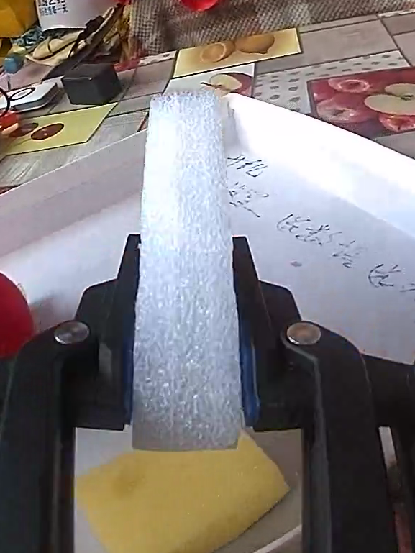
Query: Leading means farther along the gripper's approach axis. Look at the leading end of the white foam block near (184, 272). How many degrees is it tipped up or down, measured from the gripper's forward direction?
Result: 33 degrees up
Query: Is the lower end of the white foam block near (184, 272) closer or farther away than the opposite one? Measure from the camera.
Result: closer
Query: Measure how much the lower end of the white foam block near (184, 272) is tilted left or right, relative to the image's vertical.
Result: 1 degree right
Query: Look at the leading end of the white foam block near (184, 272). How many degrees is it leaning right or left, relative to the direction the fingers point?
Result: 1 degree left
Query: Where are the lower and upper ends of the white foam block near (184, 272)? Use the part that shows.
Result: (188, 451) and (181, 91)
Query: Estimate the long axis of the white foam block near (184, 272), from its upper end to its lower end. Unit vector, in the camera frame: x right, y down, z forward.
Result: (0.04, 0.91, -0.40)
